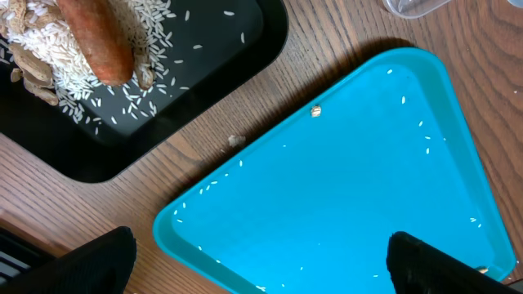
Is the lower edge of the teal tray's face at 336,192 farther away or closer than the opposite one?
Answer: Farther away.
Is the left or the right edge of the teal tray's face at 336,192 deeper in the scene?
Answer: The right edge.
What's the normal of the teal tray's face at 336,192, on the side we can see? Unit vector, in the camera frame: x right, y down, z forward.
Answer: [0.10, 0.50, -0.86]
